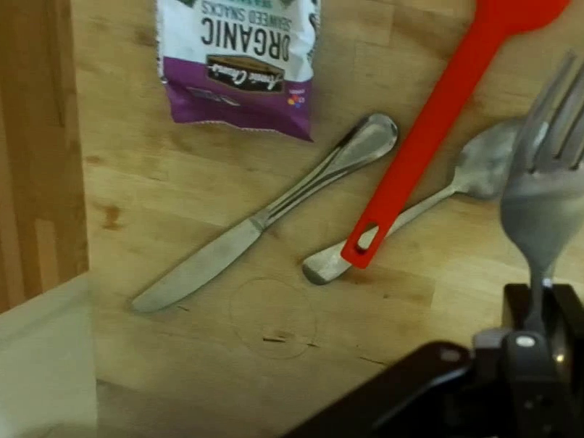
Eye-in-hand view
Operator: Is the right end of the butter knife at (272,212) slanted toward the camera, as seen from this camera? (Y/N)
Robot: Y
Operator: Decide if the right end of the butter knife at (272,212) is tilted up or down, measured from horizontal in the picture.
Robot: Up.
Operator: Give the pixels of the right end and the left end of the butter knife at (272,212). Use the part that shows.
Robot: (393,121) and (138,314)
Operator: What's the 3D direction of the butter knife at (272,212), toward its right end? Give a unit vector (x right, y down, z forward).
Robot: [0.69, -0.53, -0.49]
